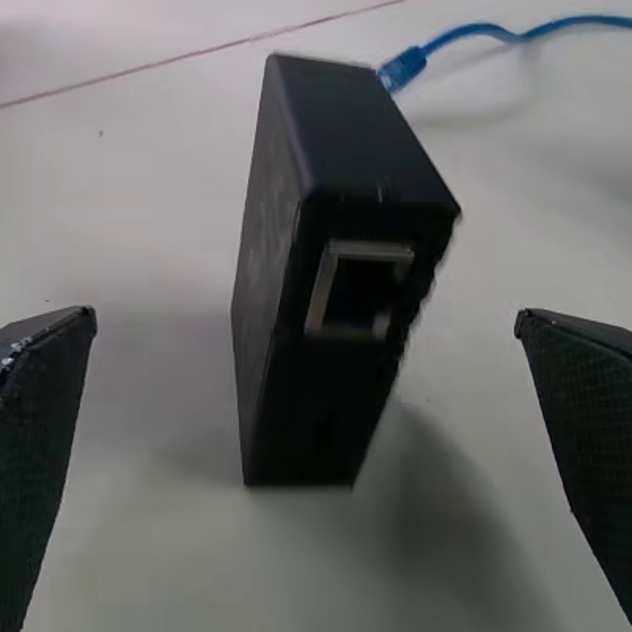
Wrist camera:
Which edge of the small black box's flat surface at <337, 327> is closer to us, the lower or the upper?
the upper edge
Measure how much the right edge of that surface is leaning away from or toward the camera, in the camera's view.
away from the camera by 10 degrees
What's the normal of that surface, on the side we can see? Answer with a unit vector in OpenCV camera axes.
[0.11, 0.62, -0.78]
